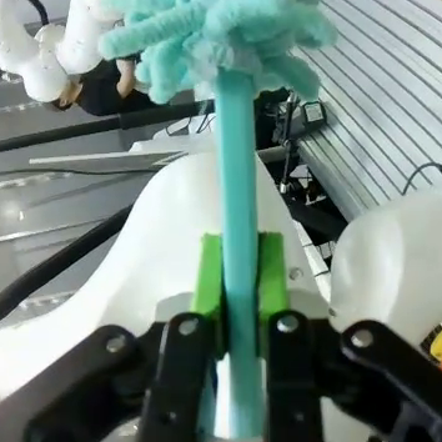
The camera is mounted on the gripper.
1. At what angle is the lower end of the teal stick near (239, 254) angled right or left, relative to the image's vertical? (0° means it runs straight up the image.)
2 degrees right.
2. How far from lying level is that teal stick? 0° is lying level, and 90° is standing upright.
7 degrees.
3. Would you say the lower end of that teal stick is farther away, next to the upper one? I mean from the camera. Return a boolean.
True
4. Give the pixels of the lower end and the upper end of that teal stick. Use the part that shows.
(246, 437) and (232, 70)
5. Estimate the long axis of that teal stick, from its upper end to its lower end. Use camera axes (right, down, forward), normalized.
x=0.04, y=0.96, z=0.26
